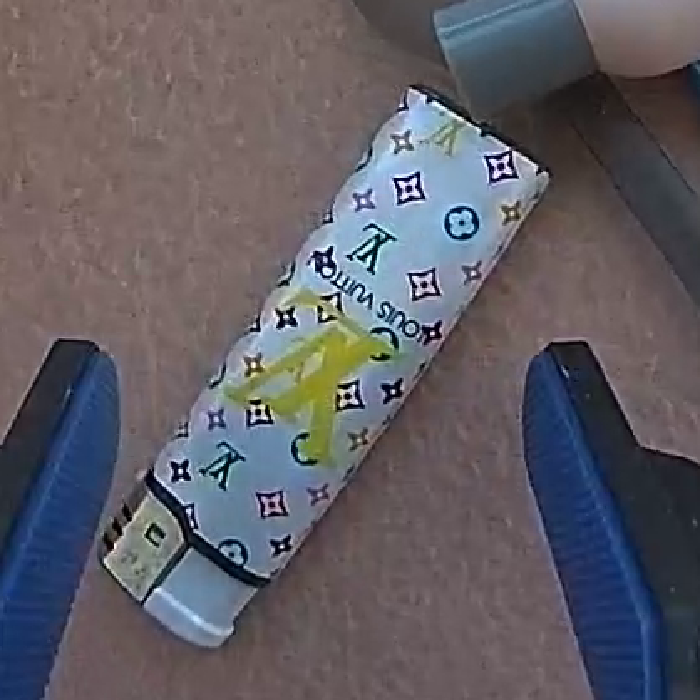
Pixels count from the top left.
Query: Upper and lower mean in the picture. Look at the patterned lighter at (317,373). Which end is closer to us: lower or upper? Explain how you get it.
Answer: Ends: upper (487,129); lower (140,610)
Axis, lower to upper (right, down, forward): [0.57, -0.81, -0.15]
Result: the upper end
